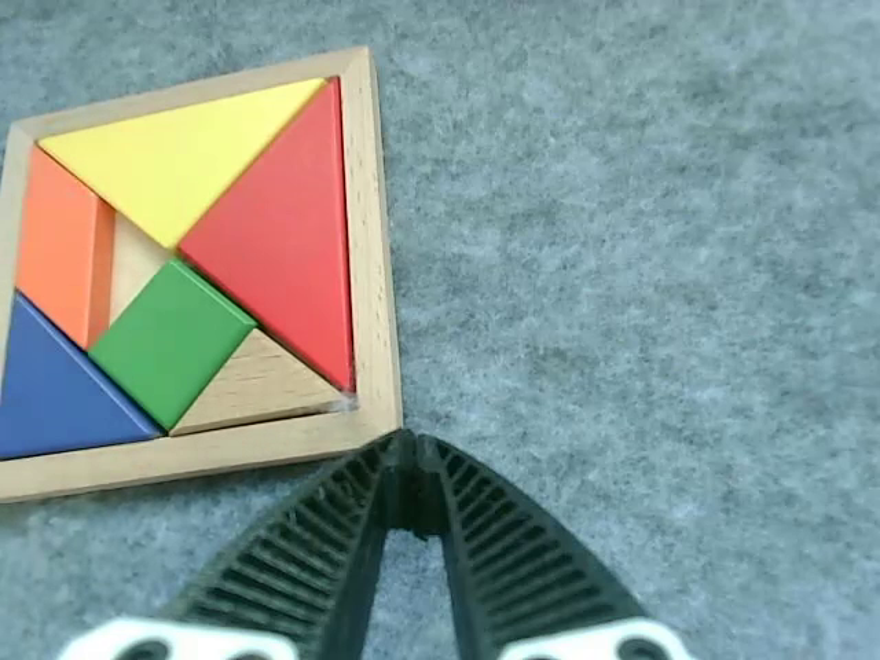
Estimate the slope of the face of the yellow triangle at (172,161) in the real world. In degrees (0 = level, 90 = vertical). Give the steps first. Normal (right, down, forward): (-0.20, -0.32, -0.93)
Up: (-0.20, -0.30, -0.93)
Result: 1°.
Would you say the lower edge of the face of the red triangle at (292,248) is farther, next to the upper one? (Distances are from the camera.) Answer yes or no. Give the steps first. Normal (right, down, forward): (-0.18, -0.30, -0.94)
Result: No.
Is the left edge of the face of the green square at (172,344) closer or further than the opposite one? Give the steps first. Normal (right, down, forward): (-0.21, -0.28, -0.93)
Result: Further.
